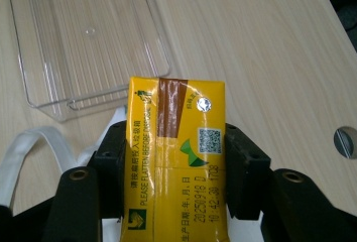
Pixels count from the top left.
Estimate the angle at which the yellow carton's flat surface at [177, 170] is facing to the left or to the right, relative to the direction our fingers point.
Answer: 0°.
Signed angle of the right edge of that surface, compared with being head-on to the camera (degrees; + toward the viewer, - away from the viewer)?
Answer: -8
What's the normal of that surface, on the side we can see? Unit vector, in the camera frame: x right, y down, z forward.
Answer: (0.14, -0.21, -0.97)
